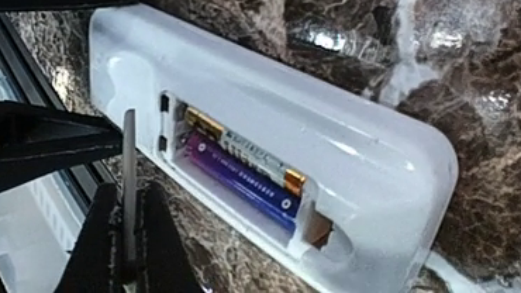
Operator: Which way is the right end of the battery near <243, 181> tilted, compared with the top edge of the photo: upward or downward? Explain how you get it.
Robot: Ends: right <302, 220>; left <185, 140>
Result: down
